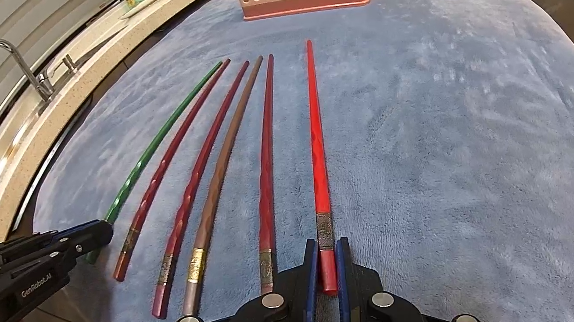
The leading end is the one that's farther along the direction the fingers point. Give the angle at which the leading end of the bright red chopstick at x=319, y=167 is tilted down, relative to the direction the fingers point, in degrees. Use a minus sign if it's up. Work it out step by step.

Ends: upper x=309, y=40; lower x=331, y=295
Axis, lower to upper (right, down, forward): x=0.01, y=-0.76, z=0.65
Fingers: x=0.14, y=-0.19, z=0.97
Result: -39

